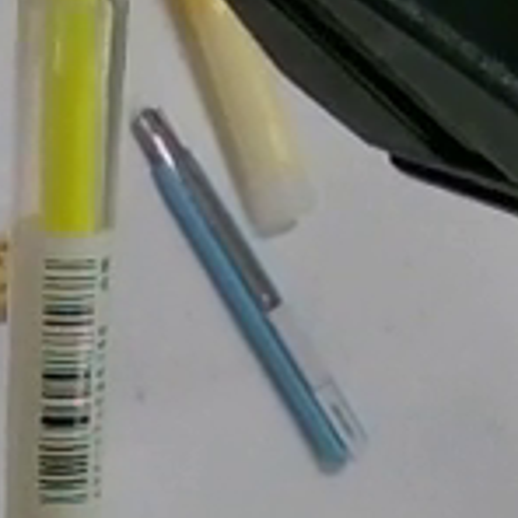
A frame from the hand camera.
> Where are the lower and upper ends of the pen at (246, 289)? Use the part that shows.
(349, 462) and (140, 113)
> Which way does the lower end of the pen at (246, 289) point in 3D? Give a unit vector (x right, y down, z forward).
x=0.52, y=0.85, z=0.06
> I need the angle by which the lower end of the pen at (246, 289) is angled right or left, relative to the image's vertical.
31 deg right
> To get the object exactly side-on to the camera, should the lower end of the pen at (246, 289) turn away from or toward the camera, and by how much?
turn it 4 deg toward the camera
